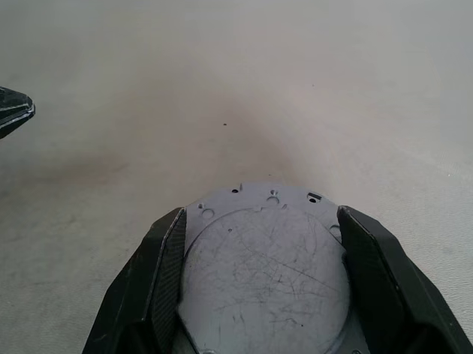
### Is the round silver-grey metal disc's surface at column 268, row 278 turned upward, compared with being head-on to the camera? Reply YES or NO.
YES

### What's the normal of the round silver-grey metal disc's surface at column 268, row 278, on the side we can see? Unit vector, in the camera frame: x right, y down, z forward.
[-0.01, -0.69, -0.72]

